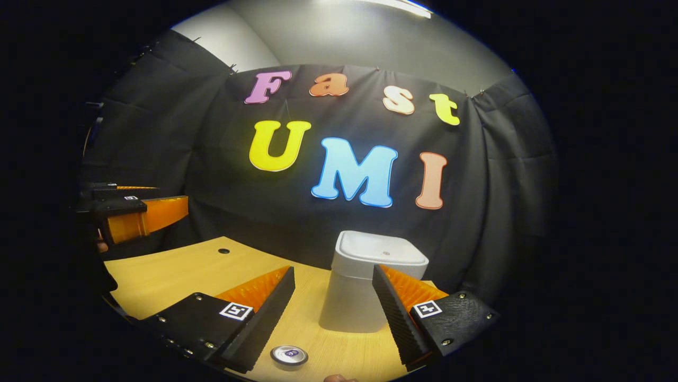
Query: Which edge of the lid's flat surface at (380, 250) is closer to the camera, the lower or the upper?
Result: The lower edge
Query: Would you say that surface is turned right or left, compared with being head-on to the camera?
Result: Right
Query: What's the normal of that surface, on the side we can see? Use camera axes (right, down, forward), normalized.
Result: [0.19, -0.98, -0.01]
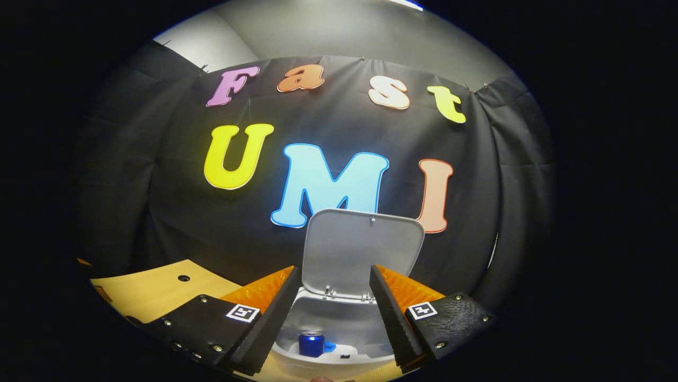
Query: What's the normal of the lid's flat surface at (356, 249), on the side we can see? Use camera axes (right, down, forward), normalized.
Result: [-0.05, 0.06, -1.00]
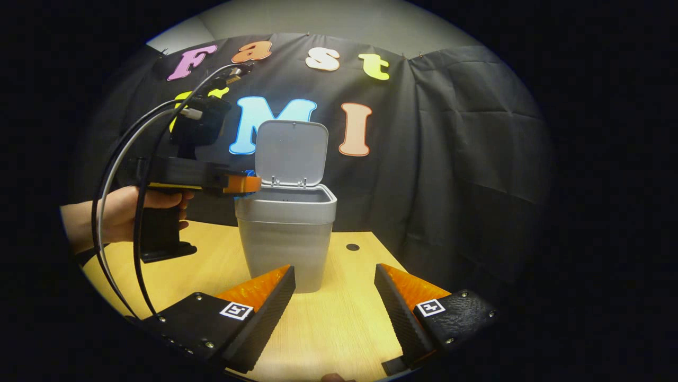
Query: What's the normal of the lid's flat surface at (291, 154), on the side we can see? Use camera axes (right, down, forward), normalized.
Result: [0.28, 0.29, -0.91]
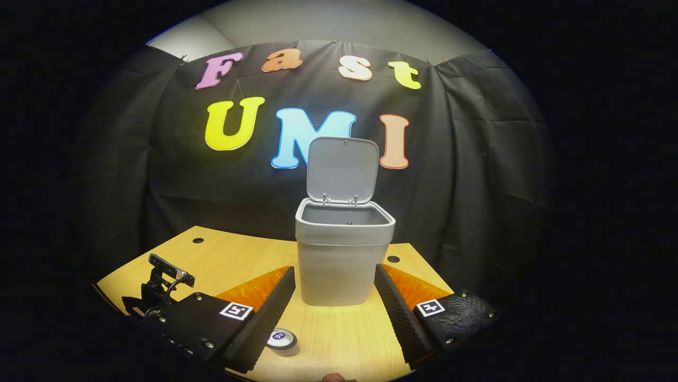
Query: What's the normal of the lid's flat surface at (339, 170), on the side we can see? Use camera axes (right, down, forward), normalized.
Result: [0.09, 0.23, -0.97]
